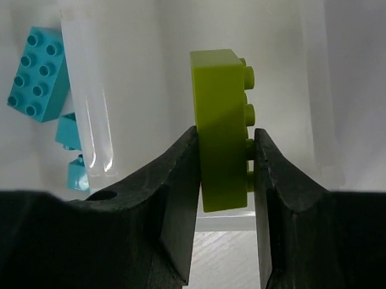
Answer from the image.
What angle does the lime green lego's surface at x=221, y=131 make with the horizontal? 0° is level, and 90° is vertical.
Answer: 16°
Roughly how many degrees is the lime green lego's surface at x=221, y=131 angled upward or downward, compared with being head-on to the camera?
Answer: down by 19°
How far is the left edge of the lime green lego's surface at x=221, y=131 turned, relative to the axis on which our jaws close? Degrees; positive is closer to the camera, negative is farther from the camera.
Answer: 7
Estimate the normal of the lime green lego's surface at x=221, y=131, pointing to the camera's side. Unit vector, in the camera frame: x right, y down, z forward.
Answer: (-0.02, 0.36, -0.93)
